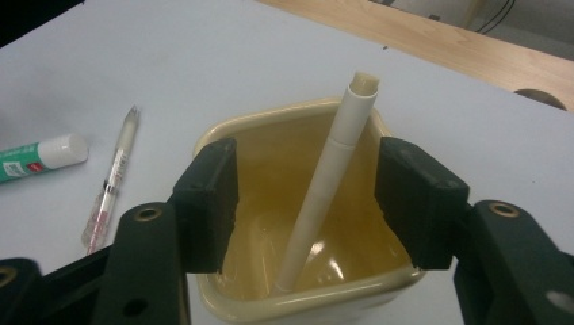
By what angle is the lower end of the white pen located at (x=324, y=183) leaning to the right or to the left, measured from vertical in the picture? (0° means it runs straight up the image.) 21° to the left
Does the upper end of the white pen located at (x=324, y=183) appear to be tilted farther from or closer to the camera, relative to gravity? Farther from the camera
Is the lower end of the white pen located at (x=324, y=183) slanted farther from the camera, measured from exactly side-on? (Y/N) Y
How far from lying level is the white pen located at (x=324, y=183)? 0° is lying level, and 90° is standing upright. 51°
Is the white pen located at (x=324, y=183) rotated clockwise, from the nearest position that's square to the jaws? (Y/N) Y
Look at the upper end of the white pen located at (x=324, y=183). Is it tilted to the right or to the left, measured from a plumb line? To the right
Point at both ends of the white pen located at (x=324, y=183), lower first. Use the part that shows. (x=281, y=293) and (x=367, y=74)
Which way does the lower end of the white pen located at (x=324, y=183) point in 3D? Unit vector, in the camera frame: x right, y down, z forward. x=-0.28, y=0.87, z=0.40
